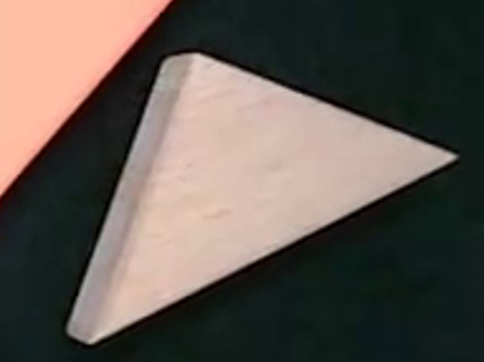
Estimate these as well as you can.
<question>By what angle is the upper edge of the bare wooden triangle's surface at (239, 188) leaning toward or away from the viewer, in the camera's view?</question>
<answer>4° toward</answer>
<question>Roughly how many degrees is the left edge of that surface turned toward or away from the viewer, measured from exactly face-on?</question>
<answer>26° toward</answer>
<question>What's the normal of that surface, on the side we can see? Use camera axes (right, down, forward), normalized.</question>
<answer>[0.44, 0.06, -0.89]</answer>
